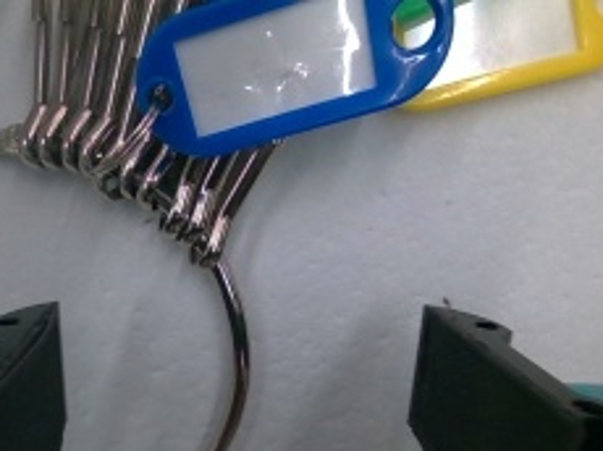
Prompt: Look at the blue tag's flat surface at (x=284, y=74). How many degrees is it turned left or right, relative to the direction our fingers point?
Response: Left by 2°

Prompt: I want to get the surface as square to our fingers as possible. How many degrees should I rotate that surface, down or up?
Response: Turn it up by 3°

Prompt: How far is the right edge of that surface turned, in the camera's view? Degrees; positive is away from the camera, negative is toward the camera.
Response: 7

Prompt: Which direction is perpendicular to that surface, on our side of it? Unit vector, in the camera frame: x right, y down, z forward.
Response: x=0.16, y=0.21, z=-0.97

